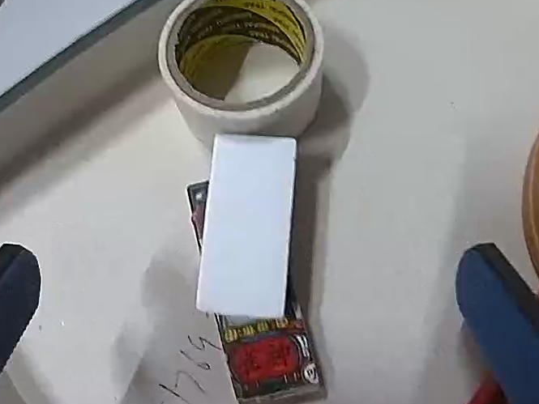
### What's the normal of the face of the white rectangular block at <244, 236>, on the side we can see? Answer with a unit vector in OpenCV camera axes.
(-0.03, -0.16, -0.99)

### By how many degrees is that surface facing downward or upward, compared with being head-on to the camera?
Up by 5°.

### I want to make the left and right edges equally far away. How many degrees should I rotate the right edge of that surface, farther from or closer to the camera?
Turn it farther from the camera by 5°.

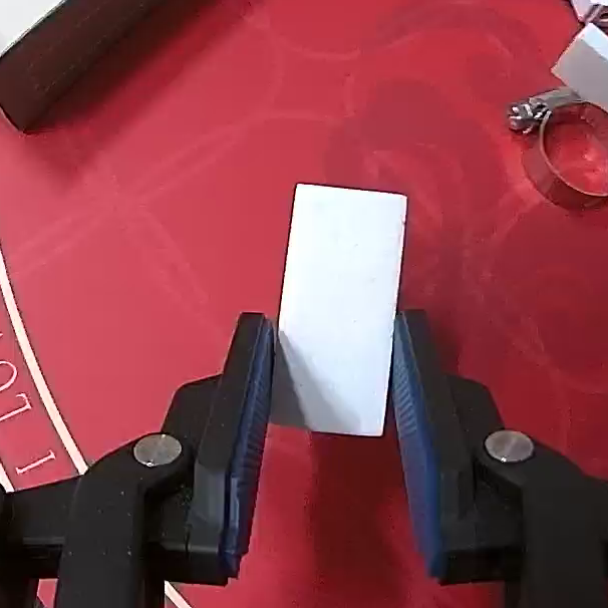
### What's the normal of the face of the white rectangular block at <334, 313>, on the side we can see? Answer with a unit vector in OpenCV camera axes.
(-0.03, -0.01, -1.00)

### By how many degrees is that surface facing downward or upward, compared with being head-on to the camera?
Down by 1°.

